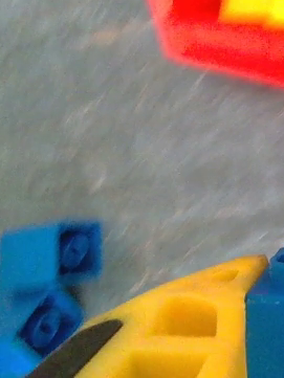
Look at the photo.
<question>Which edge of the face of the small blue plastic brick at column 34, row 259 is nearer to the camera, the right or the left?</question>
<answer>right</answer>
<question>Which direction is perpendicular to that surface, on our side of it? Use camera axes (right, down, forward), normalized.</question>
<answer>x=-0.62, y=-0.09, z=-0.78</answer>
